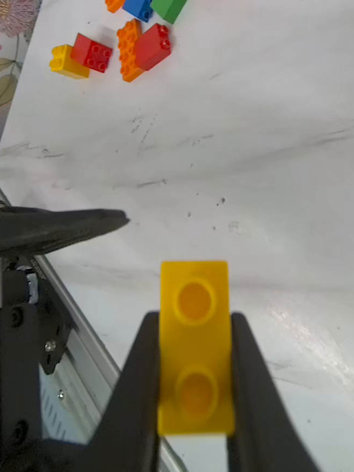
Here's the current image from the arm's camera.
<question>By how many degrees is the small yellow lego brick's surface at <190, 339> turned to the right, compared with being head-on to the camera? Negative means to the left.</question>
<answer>-5</answer>
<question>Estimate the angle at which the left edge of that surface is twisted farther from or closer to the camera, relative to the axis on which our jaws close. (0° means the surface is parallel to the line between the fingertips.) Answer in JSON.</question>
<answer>{"direction": "farther", "degrees": 4}</answer>
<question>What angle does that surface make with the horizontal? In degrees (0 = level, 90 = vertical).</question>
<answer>38 deg</answer>
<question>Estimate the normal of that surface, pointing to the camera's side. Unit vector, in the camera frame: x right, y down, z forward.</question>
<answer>x=-0.12, y=-0.15, z=-0.98</answer>
